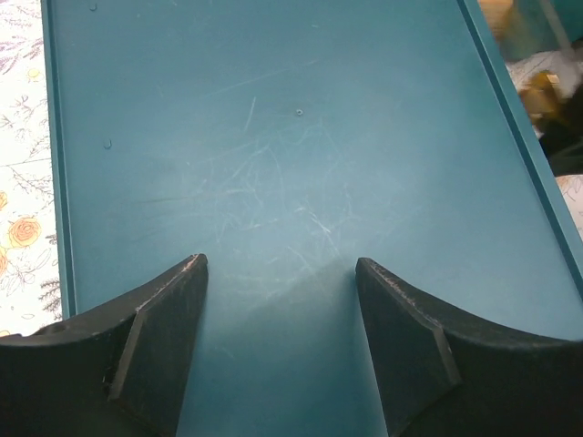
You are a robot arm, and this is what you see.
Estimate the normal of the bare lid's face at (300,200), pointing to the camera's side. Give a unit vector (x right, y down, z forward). (0.07, -0.27, -0.96)
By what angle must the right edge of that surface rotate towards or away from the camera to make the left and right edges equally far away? turn it towards the camera by 6 deg
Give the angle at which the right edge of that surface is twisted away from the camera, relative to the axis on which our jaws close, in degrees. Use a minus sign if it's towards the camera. 3
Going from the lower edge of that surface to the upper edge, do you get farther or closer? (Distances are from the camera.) farther
